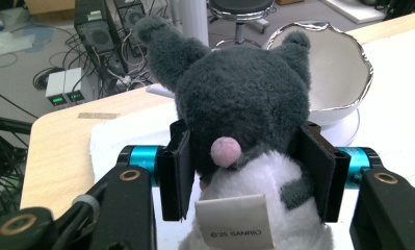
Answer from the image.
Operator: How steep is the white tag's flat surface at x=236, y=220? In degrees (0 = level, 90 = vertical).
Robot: 52°
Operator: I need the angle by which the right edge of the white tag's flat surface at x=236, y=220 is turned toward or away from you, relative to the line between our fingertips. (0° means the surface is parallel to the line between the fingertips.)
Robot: Toward me by 5°
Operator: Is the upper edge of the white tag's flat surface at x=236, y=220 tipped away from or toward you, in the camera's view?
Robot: Toward me
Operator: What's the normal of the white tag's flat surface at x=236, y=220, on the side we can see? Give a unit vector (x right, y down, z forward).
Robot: x=-0.14, y=0.18, z=-0.97
